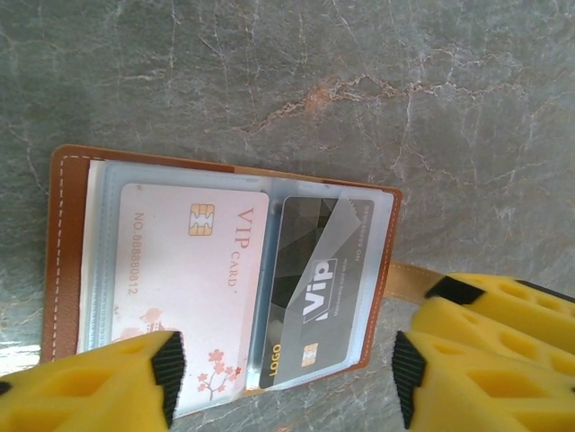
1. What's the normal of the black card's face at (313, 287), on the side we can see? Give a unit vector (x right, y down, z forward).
(0.58, 0.22, -0.78)
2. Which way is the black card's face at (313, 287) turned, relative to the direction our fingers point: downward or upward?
Upward
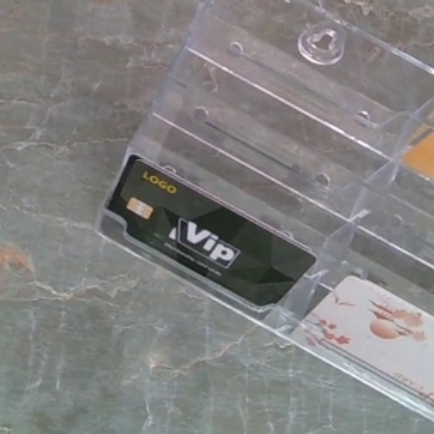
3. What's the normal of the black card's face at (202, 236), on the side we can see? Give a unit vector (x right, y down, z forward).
(-0.28, 0.68, -0.68)
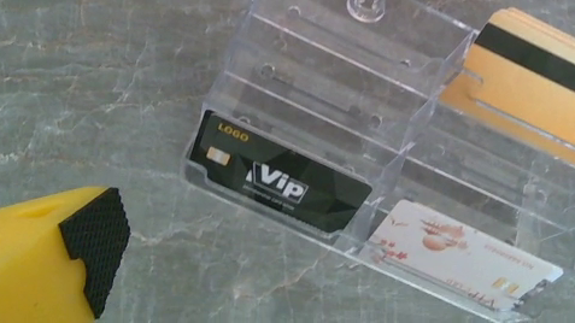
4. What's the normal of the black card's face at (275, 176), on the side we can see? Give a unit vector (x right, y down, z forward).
(-0.28, 0.70, -0.66)
